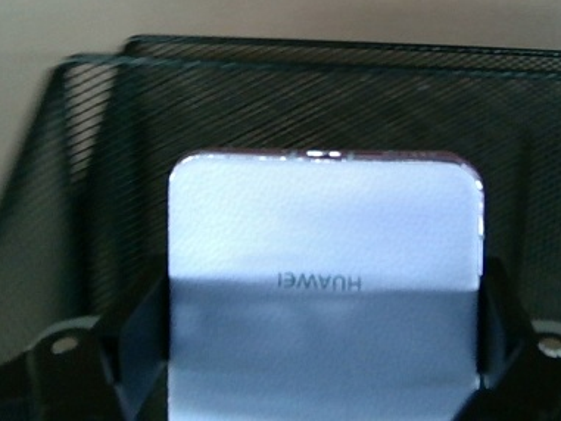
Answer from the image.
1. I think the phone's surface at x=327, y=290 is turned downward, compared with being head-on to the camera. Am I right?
yes
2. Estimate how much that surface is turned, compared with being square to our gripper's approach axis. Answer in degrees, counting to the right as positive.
-1
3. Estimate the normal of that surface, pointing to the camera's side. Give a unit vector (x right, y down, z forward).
[-0.16, 0.23, -0.96]
